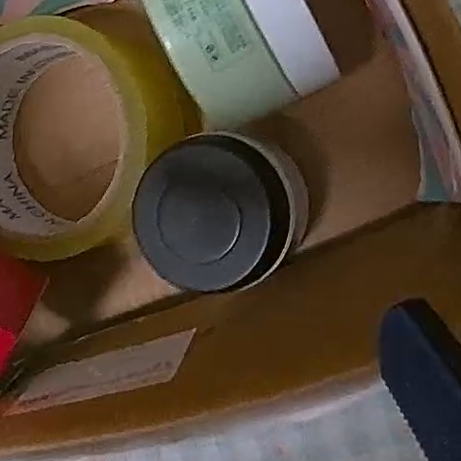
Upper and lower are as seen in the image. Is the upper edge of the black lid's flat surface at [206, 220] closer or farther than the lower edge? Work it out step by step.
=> Normal (right, down, forward): x=-0.20, y=0.15, z=-0.97
Result: Closer
